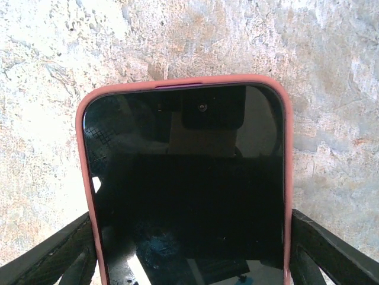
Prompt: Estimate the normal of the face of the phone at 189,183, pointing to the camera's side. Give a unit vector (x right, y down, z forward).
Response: x=-0.03, y=0.17, z=-0.99

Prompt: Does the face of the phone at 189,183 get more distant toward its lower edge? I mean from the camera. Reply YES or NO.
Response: YES

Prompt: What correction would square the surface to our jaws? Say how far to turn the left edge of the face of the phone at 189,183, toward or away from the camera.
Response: turn it toward the camera by 1 deg

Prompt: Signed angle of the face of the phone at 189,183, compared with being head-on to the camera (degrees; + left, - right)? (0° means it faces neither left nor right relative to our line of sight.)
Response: 2

